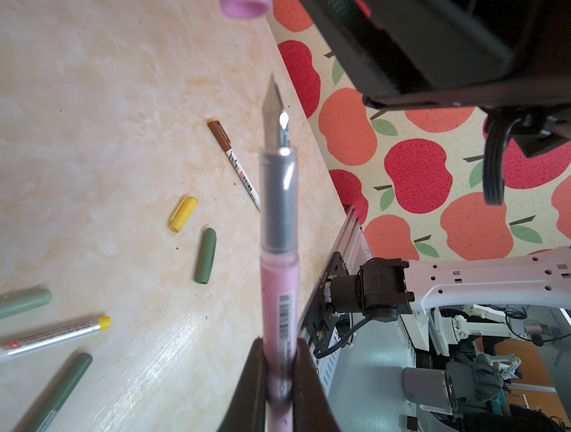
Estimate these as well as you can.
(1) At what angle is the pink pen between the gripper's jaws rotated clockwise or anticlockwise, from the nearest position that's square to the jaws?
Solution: 1 deg anticlockwise.
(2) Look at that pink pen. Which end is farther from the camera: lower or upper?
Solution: Lower.
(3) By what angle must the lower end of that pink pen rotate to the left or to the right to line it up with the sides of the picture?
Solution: Turn it 1 deg left.
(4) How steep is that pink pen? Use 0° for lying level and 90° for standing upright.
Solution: 24 deg.
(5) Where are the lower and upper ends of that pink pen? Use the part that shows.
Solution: (283,431) and (274,76)
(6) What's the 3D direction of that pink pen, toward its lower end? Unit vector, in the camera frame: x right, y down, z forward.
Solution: x=0.01, y=0.94, z=0.35
